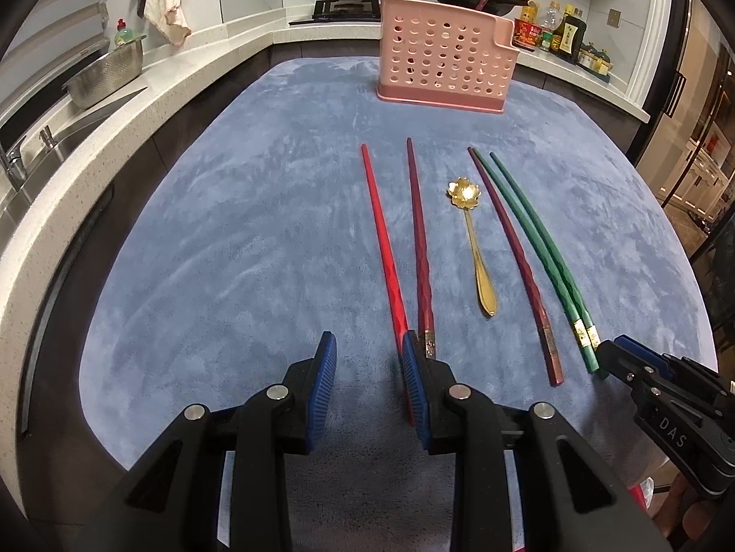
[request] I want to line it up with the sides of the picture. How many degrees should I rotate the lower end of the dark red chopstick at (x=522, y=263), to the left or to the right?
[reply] Turn it 20° left
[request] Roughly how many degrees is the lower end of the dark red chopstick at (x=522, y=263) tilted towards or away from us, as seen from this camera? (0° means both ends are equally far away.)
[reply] 35° towards
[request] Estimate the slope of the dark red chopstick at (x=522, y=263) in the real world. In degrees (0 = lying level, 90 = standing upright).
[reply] 1°
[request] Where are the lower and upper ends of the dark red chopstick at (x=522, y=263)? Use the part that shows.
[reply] (x=557, y=386) and (x=469, y=147)
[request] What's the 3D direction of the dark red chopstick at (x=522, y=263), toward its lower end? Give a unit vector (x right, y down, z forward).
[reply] [0.03, 0.84, -0.54]
